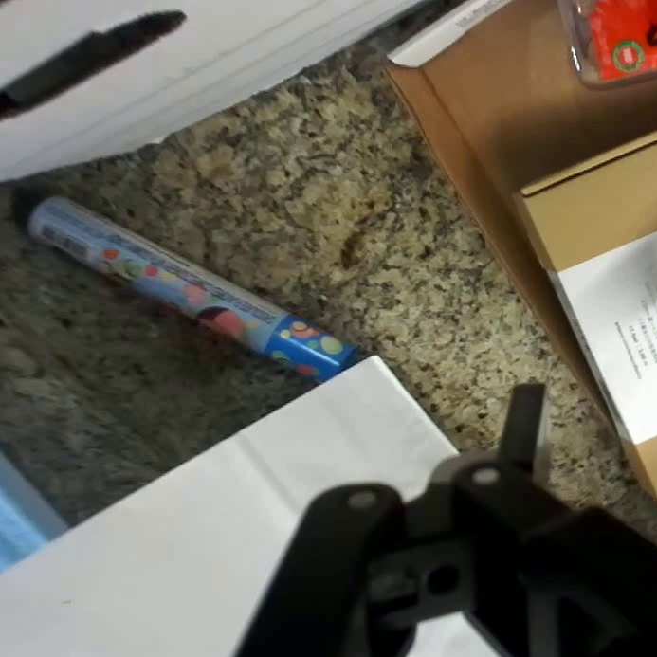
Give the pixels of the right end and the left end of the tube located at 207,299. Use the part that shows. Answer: 350,375 and 32,205
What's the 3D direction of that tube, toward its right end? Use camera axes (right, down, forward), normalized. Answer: (0.84, 0.49, -0.22)
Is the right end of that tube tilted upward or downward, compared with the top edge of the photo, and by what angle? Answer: 28° down.
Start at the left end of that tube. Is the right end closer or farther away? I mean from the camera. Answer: Closer.
